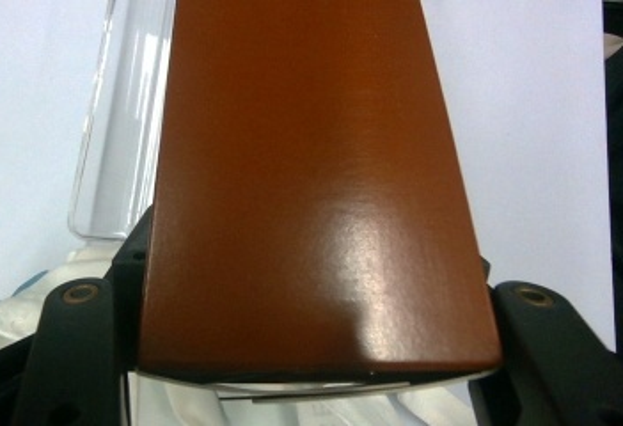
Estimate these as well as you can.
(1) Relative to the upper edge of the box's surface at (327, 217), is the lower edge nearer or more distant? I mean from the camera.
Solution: Nearer.
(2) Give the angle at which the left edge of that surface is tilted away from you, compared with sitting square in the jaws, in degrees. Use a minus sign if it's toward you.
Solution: 1
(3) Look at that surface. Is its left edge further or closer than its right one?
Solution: Closer.
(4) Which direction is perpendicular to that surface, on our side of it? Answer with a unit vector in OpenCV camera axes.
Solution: [0.14, -0.32, -0.94]
